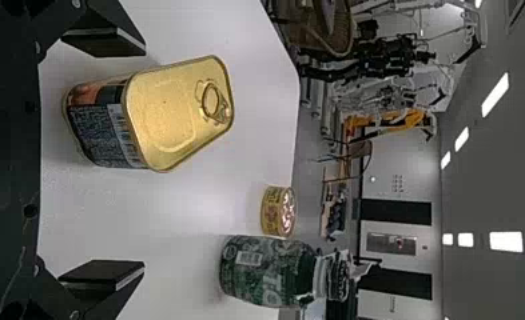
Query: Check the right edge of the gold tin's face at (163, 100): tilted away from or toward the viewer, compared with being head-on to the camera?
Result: away from the viewer
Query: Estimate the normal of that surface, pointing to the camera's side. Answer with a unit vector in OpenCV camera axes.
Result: x=0.92, y=0.02, z=-0.40
